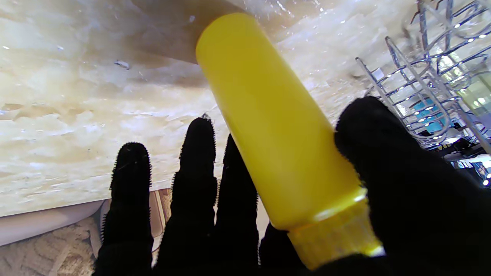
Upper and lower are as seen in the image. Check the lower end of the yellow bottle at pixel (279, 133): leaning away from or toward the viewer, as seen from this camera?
Toward the viewer.

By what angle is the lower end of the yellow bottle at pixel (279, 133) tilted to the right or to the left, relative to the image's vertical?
28 deg to the right.

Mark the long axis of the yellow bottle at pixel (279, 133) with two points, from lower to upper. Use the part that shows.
(347, 260) and (216, 19)

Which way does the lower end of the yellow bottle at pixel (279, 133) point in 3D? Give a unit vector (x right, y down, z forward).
(0.40, 0.85, -0.35)

